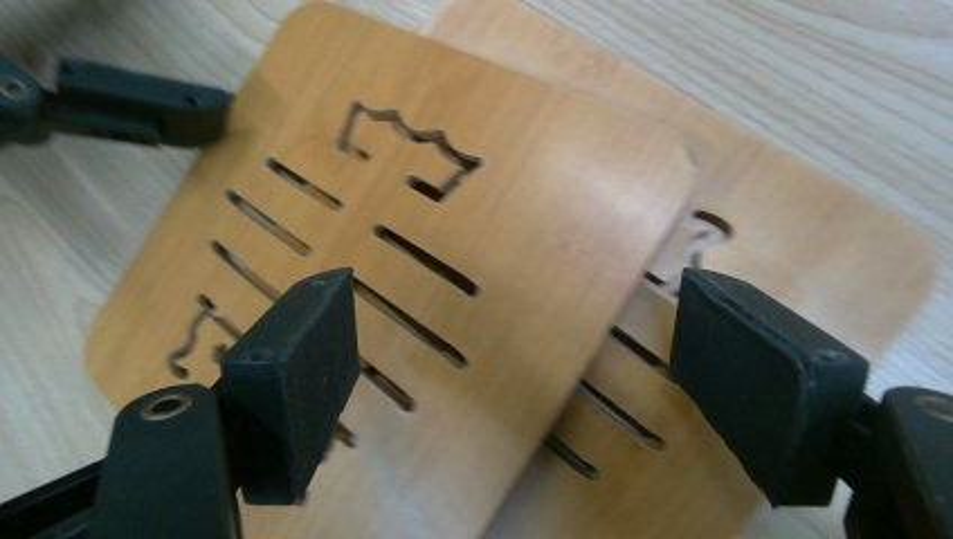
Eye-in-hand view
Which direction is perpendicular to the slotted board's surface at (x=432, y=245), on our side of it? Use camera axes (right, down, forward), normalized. (-0.25, -0.14, -0.96)
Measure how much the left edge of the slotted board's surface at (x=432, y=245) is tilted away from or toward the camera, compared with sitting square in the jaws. Away from the camera by 15 degrees
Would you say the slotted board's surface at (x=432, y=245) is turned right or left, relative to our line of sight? Left
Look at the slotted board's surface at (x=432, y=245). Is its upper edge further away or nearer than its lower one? Further away
